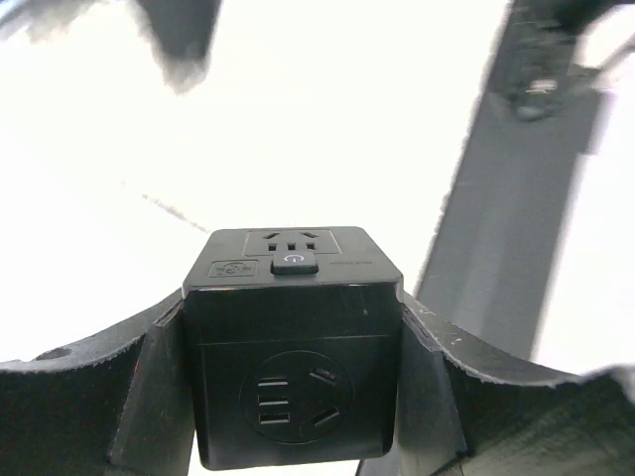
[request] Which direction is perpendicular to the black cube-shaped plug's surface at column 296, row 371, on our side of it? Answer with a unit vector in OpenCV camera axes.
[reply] x=0.12, y=0.20, z=-0.97
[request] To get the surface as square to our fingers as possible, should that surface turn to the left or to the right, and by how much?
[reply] turn it left by 9 deg
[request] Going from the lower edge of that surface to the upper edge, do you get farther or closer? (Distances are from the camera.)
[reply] closer
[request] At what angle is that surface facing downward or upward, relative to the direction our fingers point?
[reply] up by 39 deg
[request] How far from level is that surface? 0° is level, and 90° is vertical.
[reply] 17 deg
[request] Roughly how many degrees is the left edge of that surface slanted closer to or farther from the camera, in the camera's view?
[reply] closer by 5 deg
